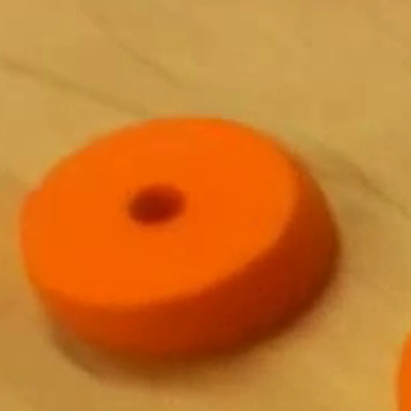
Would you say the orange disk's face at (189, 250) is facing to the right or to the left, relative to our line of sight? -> left
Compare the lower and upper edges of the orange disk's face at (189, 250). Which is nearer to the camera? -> lower
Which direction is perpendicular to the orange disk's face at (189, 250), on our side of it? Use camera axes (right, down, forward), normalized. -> [-0.39, -0.70, -0.60]
